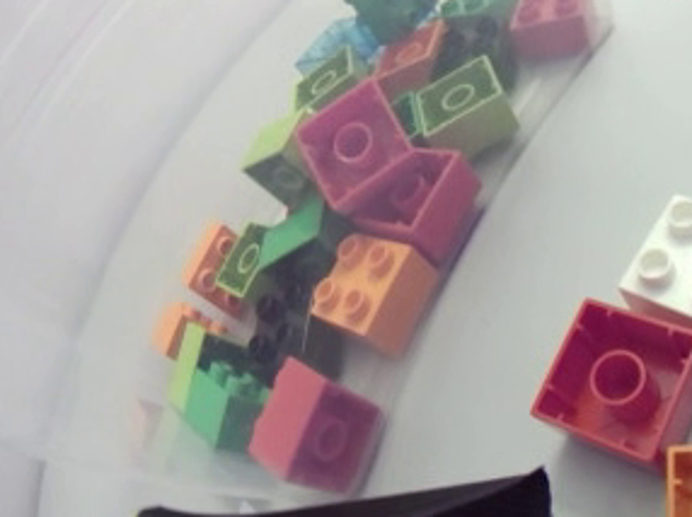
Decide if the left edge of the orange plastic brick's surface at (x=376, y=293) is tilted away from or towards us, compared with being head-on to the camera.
Towards.
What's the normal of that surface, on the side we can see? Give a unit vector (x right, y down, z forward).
(0.65, 0.20, -0.74)
